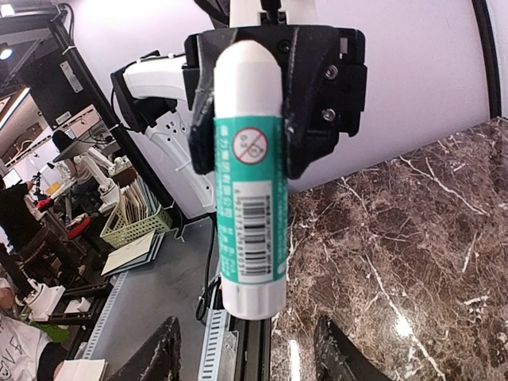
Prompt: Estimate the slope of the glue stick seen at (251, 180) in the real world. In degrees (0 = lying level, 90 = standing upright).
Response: 59°

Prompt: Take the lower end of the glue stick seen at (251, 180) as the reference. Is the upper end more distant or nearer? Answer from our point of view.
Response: nearer

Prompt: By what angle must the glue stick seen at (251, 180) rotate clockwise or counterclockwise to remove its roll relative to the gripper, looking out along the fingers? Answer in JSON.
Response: {"turn": "clockwise", "degrees": 1}

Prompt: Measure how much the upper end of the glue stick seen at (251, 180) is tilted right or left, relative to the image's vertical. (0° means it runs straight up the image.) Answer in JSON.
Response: {"direction": "left", "degrees": 1}

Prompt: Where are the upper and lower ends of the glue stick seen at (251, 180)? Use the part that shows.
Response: (248, 40) and (252, 319)

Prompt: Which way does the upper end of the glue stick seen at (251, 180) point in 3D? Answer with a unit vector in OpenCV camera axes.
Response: [-0.01, -0.98, -0.22]

